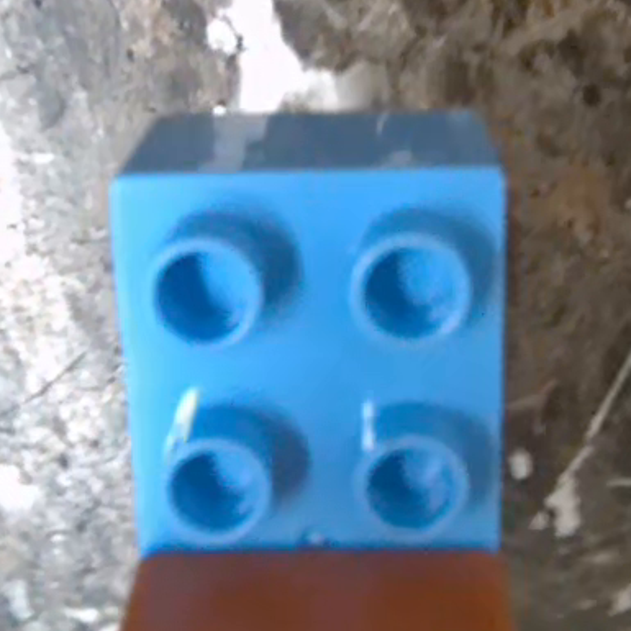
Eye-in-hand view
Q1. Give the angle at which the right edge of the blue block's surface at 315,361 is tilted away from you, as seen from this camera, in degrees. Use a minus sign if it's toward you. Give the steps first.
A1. Normal (right, down, forward): (-0.01, 0.34, -0.94)
Result: -1

